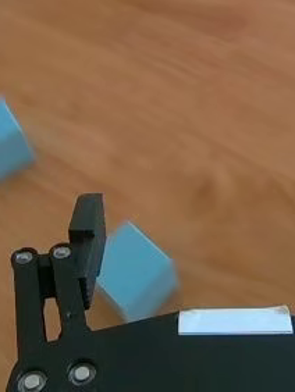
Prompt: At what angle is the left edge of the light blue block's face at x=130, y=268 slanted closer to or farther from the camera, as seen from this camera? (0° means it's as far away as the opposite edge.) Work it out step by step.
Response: Normal (right, down, forward): (-0.09, -0.48, -0.87)
Result: 7° farther from the camera

